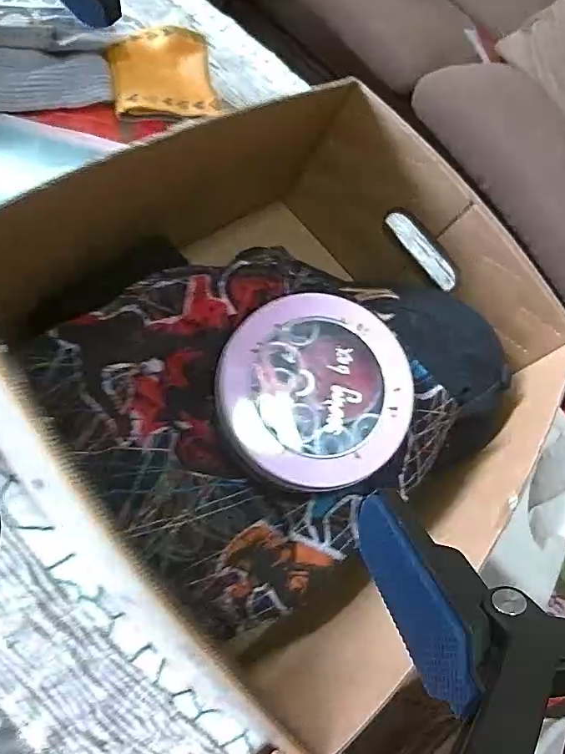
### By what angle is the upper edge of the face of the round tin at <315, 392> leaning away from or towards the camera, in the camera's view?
away from the camera by 14 degrees

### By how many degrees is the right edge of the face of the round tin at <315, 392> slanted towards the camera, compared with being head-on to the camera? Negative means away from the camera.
-14

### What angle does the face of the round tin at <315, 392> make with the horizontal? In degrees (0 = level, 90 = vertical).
17 degrees

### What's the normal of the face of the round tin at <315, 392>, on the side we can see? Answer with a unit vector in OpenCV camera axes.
(0.17, -0.27, -0.95)

